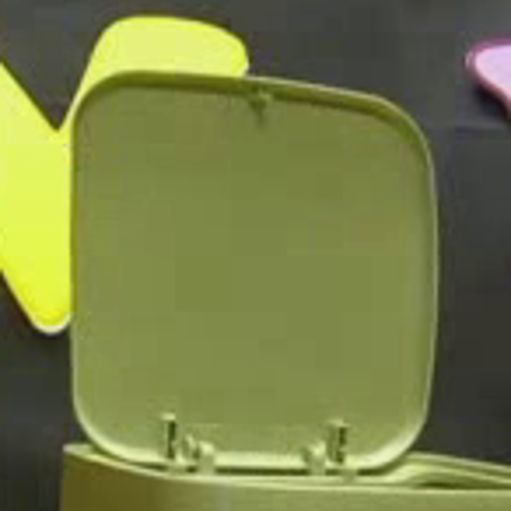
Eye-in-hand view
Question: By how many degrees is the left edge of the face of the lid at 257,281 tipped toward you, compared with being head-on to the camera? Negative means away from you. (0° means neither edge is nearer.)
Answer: 23

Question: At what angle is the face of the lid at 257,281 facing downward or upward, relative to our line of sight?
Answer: 4 degrees upward

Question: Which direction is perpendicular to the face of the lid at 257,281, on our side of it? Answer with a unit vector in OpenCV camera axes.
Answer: x=0.38, y=-0.09, z=-0.92

